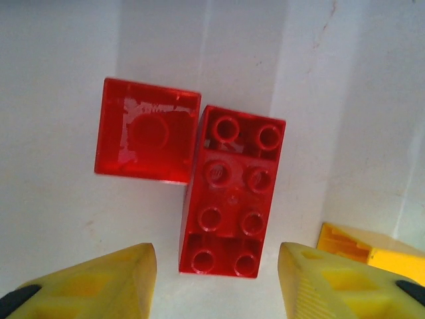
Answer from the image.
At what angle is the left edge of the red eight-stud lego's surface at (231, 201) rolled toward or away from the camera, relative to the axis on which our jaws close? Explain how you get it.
Normal (right, down, forward): x=0.16, y=0.11, z=-0.98
Line between the fingertips: x=1.00, y=-0.02, z=-0.02
Result: Toward the camera by 10°
